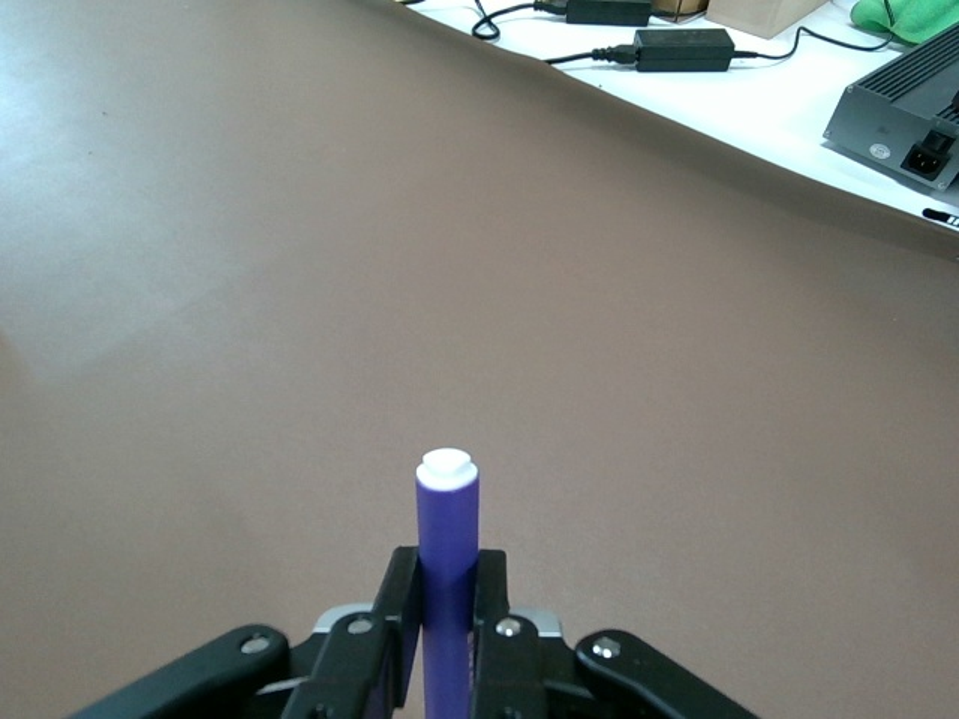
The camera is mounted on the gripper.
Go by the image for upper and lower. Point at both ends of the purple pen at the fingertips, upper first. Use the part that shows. (447,448) and (449,718)
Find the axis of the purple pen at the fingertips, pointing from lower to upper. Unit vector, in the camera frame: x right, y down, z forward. [0.01, -0.95, -0.30]
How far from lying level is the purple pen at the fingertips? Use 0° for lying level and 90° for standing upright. 56°
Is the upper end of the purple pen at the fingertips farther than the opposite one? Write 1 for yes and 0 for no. 0
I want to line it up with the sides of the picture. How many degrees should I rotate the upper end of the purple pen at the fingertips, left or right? 0°
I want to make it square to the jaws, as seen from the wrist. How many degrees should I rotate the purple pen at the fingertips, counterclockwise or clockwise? turn it 2° counterclockwise
